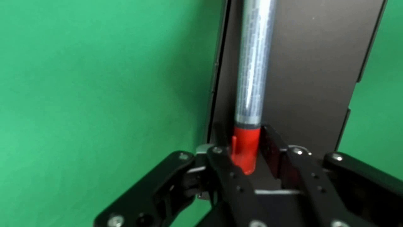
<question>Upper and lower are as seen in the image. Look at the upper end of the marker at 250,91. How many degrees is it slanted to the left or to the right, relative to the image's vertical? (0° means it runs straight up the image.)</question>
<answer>6 deg to the right</answer>
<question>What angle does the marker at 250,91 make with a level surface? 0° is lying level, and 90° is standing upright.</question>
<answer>0 deg</answer>
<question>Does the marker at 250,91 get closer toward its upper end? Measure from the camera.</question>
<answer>yes</answer>
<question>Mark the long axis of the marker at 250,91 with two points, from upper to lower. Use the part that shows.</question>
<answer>260,0 and 242,174</answer>
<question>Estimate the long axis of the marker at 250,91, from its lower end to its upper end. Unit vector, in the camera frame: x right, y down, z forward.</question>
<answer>(0.04, -0.96, -0.29)</answer>
